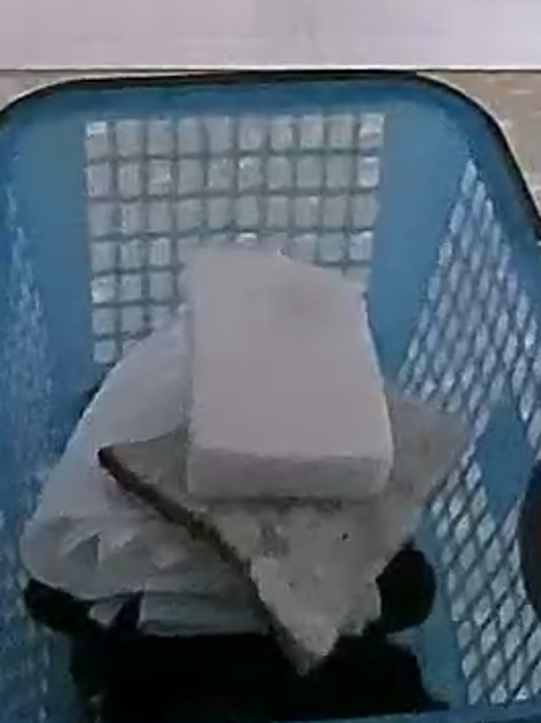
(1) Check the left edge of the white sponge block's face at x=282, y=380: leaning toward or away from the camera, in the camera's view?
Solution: Toward
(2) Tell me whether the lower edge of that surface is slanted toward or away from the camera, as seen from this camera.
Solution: Toward
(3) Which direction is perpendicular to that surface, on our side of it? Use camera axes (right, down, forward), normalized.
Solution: (0.22, -0.72, -0.66)
